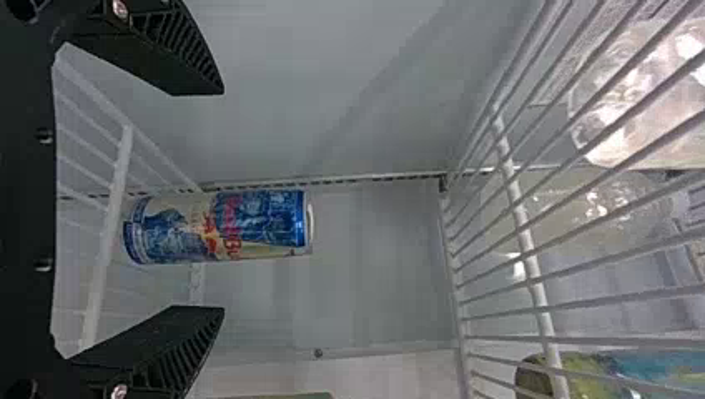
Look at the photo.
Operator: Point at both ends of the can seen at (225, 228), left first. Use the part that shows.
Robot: (123, 233) and (312, 223)
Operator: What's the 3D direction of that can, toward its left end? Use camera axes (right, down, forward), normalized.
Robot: (-1.00, 0.05, -0.03)
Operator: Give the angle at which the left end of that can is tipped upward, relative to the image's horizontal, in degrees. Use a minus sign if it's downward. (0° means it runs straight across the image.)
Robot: -3
